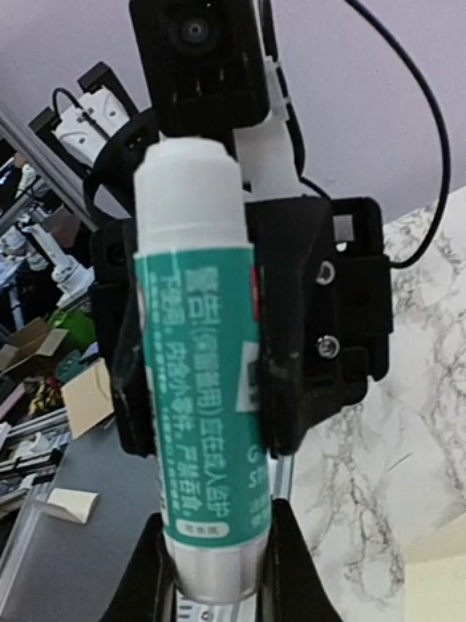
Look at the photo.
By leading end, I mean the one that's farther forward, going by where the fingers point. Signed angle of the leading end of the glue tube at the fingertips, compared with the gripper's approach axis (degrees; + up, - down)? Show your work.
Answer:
Ends: upper (188, 137); lower (220, 604)
Axis, lower to upper (right, down, forward): [-0.07, -1.00, -0.01]
Fingers: [-0.07, -0.46, 0.89]
Result: 63
